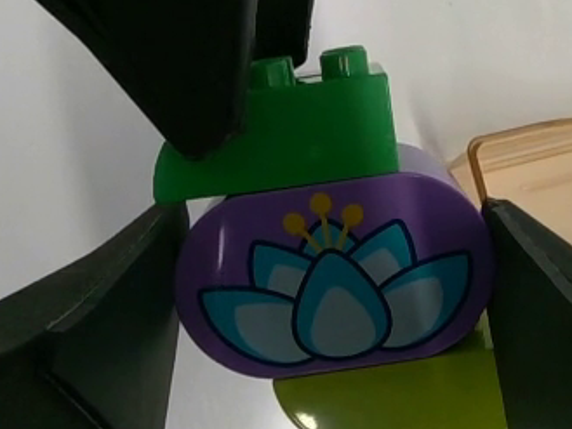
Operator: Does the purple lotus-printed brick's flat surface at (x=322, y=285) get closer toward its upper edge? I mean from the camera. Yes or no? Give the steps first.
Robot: Normal (right, down, forward): (-0.08, 0.31, -0.95)
Result: Yes
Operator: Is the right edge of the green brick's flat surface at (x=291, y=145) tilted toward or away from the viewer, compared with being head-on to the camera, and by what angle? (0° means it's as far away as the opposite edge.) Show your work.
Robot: Normal (right, down, forward): (-0.10, 0.21, -0.97)
Result: 6° toward the viewer
